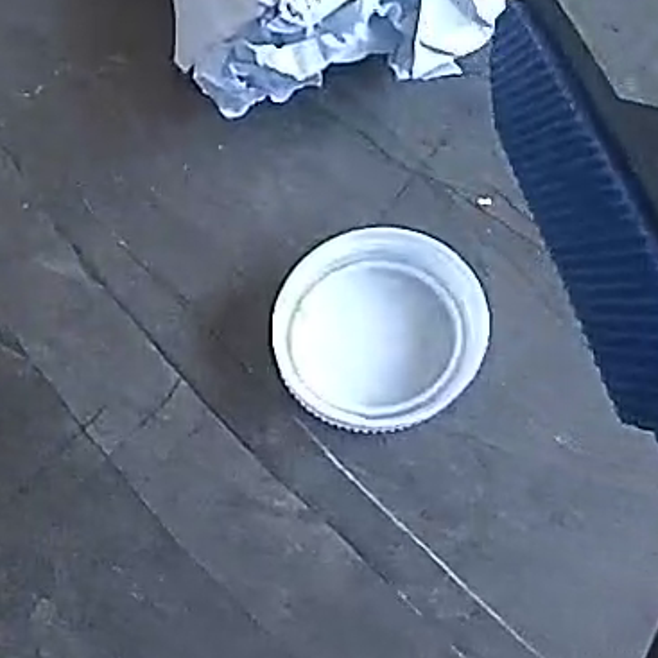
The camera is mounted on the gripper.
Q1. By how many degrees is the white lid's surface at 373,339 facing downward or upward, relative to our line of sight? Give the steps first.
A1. Normal (right, down, forward): [0.06, -0.23, -0.97]
Result: 13 deg upward

